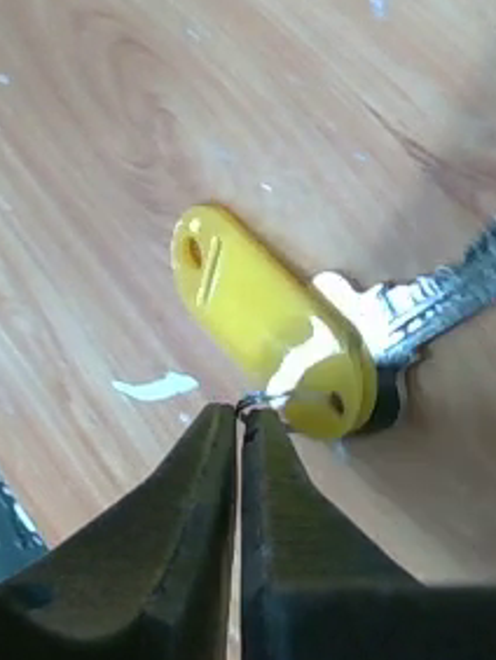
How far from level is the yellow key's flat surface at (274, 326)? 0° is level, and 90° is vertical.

4°

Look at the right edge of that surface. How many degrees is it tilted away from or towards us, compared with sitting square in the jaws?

48° towards

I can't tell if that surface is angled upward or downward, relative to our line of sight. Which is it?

Down

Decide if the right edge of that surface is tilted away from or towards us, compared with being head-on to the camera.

Towards

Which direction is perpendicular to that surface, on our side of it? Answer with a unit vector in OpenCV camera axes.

(-0.76, 0.27, -0.59)

